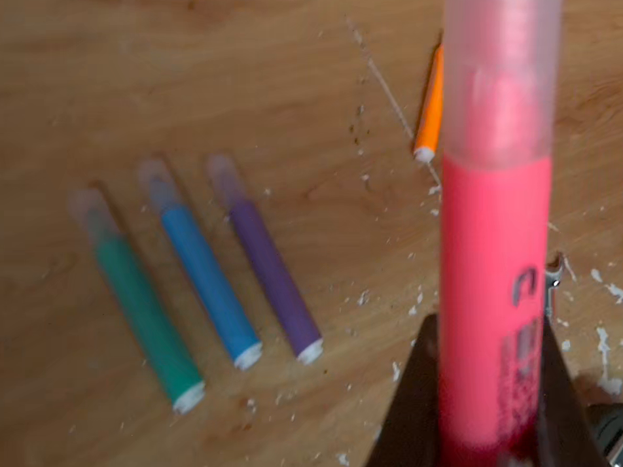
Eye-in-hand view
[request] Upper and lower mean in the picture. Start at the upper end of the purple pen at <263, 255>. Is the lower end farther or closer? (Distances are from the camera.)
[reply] closer
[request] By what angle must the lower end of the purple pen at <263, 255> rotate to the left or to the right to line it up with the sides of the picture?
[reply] turn it 26° to the left
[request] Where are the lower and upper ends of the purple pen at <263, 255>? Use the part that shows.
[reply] <315, 359> and <213, 154>
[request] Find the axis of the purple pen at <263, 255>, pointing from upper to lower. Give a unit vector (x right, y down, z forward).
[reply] [0.49, 0.81, -0.32]
